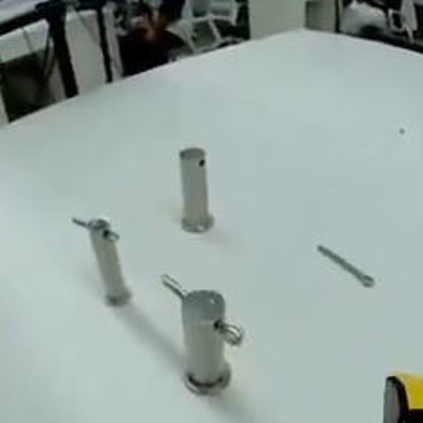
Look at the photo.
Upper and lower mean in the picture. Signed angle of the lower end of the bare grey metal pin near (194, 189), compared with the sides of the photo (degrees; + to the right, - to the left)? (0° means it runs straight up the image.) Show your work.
Ends: lower (197, 231); upper (191, 148)
Result: 4

